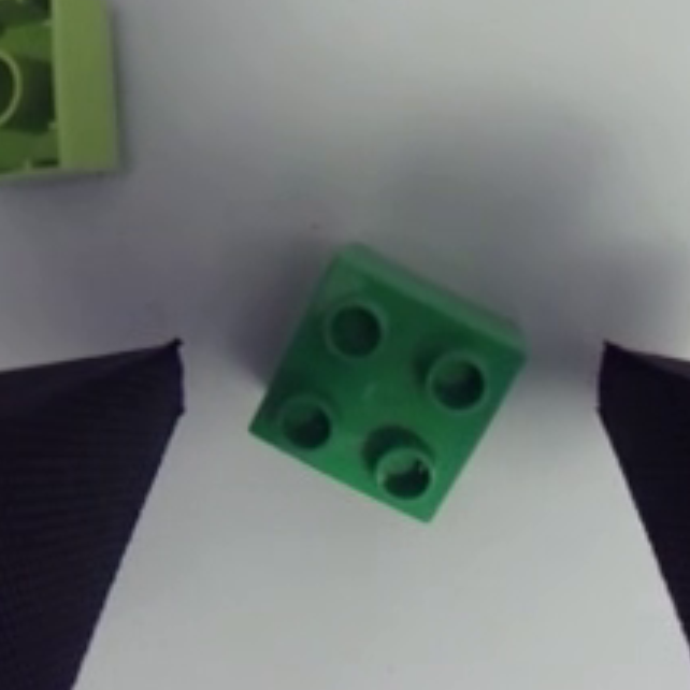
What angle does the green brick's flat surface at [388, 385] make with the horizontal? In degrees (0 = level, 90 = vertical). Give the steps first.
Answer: Normal (right, down, forward): x=-0.16, y=0.16, z=-0.97
Up: x=-0.16, y=0.24, z=-0.96
Result: 5 deg
